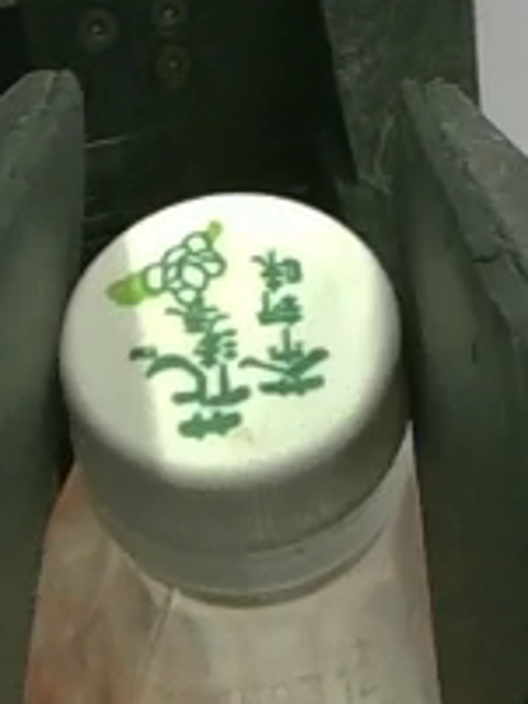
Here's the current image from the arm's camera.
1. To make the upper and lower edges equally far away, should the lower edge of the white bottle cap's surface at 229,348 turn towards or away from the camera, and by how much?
Turn it 30° away from the camera.
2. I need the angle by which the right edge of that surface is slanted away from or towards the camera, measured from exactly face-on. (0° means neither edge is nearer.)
6° towards the camera.
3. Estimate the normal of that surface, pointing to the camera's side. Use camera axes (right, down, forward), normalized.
x=-0.07, y=-0.50, z=-0.87
